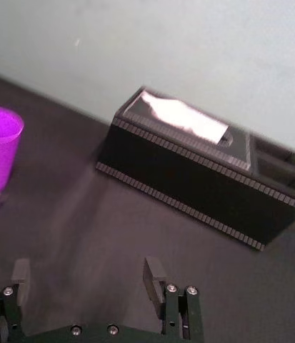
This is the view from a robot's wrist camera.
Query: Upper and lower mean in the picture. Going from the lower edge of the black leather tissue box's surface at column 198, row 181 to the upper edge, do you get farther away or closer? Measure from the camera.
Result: closer
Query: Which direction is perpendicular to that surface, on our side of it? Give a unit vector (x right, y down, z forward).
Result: x=-0.24, y=0.50, z=-0.83
